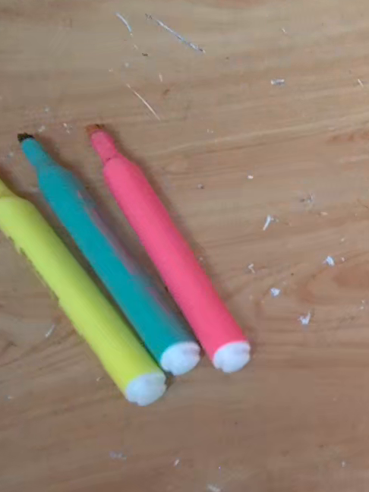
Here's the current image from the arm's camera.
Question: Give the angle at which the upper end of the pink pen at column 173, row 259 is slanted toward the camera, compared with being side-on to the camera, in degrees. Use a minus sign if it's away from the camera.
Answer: -36

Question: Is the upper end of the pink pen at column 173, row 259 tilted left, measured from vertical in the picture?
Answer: yes

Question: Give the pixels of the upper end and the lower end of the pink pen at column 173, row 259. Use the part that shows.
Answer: column 94, row 125 and column 238, row 370

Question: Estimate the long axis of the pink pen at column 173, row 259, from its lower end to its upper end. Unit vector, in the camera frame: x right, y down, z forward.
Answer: [-0.39, -0.72, 0.57]

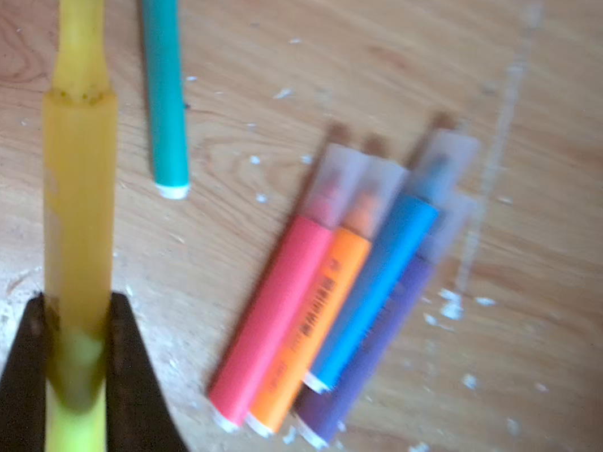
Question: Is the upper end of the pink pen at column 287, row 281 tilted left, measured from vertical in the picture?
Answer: no

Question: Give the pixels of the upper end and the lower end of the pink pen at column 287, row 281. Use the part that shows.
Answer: column 352, row 149 and column 217, row 422

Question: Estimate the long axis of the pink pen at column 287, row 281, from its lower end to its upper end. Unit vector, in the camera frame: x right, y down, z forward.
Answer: [0.46, -0.89, 0.02]

